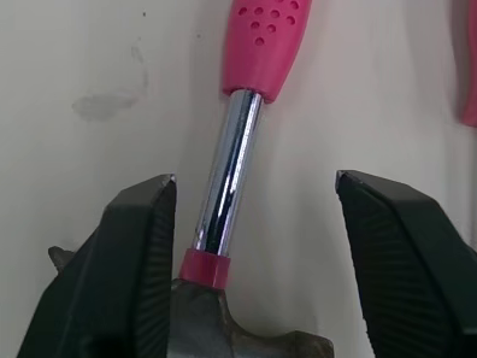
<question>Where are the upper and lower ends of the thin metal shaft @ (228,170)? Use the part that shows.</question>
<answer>(248,90) and (208,252)</answer>
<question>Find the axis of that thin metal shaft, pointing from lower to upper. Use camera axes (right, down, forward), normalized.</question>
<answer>x=0.23, y=-0.94, z=0.25</answer>
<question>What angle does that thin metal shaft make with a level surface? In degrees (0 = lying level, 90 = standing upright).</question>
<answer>3 degrees</answer>
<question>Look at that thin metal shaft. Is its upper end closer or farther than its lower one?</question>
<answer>farther</answer>
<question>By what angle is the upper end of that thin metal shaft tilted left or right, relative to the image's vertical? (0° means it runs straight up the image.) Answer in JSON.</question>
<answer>{"direction": "right", "degrees": 14}</answer>
